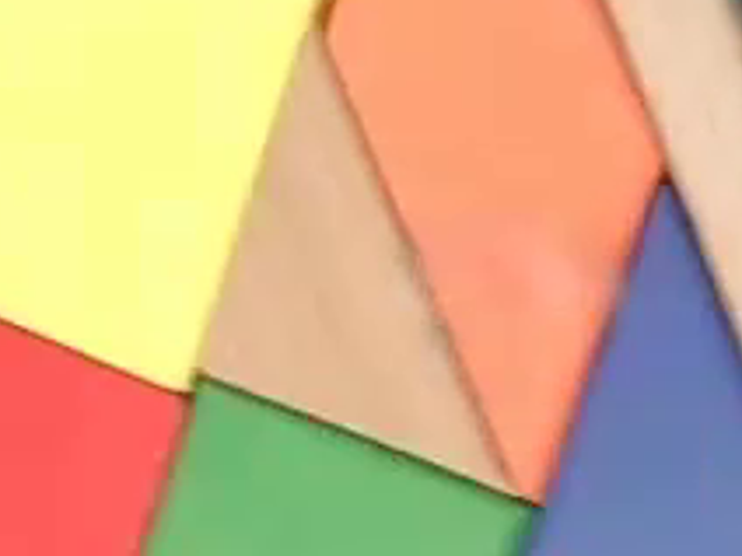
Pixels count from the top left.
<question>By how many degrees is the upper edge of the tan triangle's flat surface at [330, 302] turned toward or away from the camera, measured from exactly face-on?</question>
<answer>6° away</answer>
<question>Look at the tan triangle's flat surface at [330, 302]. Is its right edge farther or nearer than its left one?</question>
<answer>nearer</answer>
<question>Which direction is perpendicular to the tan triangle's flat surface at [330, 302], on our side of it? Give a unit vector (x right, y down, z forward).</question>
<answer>x=-0.46, y=-0.10, z=-0.88</answer>
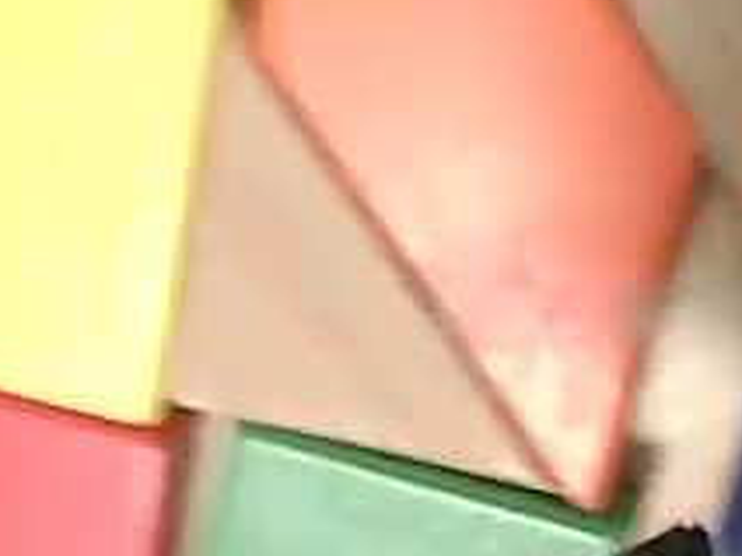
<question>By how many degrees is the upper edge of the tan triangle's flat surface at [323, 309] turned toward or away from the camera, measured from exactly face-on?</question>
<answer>27° toward</answer>
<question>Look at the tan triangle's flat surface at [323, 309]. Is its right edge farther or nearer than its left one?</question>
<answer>nearer</answer>
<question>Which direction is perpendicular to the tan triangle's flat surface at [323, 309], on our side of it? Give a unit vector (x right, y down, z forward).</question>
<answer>x=-0.26, y=0.42, z=-0.87</answer>
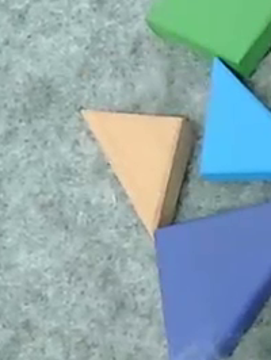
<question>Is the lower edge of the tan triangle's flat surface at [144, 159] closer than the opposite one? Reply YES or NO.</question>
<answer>YES</answer>
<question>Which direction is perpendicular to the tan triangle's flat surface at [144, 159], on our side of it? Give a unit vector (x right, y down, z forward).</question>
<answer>x=-0.54, y=-0.32, z=-0.78</answer>
